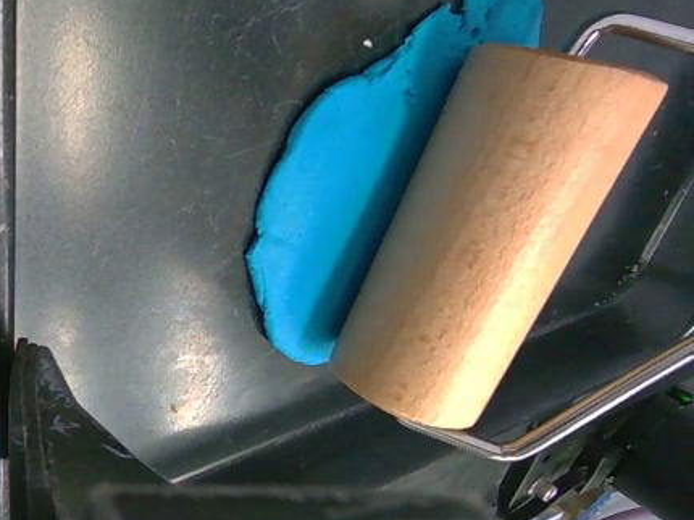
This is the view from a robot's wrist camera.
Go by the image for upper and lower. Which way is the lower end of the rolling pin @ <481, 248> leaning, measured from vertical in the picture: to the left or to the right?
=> Left.
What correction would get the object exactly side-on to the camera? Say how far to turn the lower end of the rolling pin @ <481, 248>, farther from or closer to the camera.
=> Turn it 5 deg closer to the camera.
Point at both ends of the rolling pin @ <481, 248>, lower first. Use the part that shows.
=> <405, 419> and <567, 55>
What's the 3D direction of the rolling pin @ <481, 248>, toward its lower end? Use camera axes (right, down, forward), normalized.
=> x=-0.33, y=0.93, z=0.15
